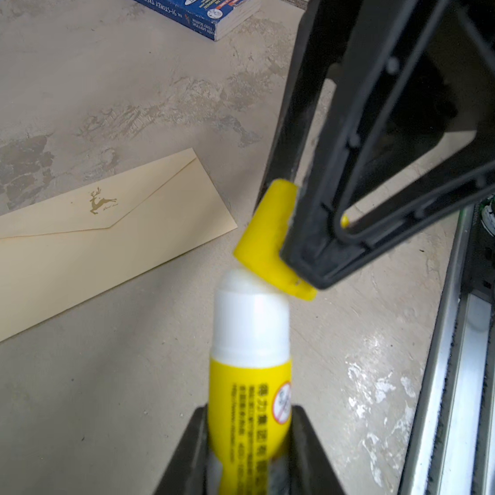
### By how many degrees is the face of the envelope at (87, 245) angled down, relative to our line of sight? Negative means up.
-28

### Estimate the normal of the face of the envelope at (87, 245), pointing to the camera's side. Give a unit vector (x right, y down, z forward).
(0.09, -0.44, -0.90)

